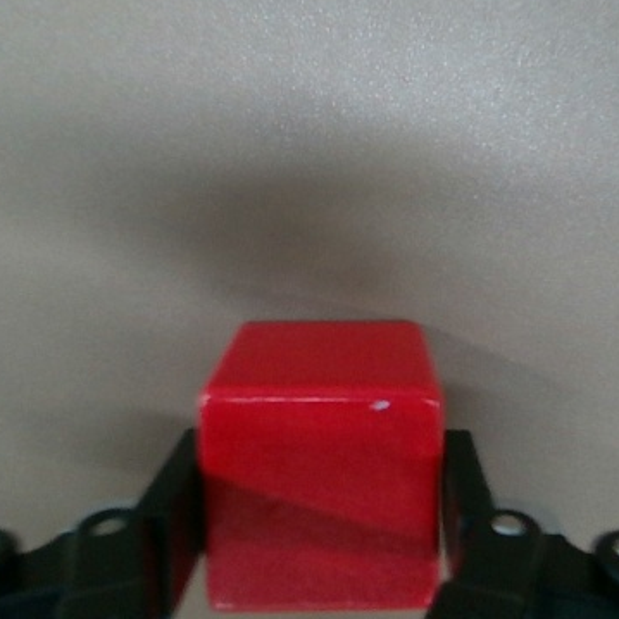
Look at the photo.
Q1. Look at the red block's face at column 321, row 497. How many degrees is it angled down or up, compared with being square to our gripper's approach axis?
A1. 3° down

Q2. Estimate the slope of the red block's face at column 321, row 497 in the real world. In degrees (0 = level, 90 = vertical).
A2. 1°

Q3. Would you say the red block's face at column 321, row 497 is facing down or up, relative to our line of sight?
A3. down

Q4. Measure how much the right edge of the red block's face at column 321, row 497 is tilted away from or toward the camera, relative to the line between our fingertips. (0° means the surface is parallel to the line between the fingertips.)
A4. 1° away

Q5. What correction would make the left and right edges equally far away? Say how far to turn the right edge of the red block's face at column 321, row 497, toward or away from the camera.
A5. turn it 4° away from the camera

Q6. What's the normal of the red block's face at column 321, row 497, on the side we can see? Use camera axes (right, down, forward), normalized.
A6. x=-0.08, y=0.28, z=-0.96

